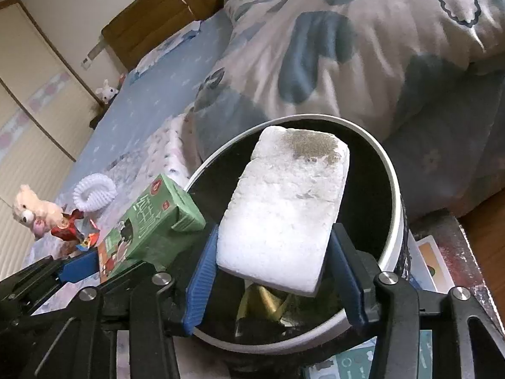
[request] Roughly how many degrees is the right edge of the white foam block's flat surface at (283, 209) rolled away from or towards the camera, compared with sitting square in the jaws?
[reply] towards by 10 deg
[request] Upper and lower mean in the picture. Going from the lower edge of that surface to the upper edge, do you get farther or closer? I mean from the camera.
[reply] farther
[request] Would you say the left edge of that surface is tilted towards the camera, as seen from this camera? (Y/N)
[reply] N
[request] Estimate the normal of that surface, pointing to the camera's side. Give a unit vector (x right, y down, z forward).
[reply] (-0.24, -0.48, -0.84)
